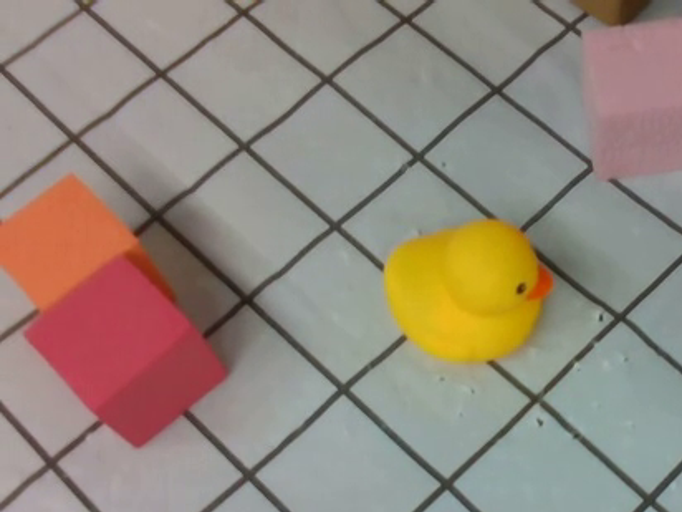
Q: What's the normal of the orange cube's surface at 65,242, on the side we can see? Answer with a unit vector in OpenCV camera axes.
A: (-0.22, -0.50, -0.83)
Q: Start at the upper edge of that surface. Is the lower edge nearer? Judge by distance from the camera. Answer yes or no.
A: yes
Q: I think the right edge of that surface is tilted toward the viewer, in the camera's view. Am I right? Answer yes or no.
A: yes
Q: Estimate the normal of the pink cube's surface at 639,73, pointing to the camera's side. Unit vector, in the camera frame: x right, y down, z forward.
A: (-0.20, -0.51, -0.84)
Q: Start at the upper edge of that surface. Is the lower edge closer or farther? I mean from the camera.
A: closer
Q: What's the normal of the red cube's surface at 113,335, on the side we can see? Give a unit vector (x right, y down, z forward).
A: (-0.20, -0.44, -0.88)
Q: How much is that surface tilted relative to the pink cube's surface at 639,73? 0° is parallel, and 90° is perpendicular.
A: 4 degrees
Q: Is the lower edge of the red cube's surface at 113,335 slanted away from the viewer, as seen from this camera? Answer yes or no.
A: no
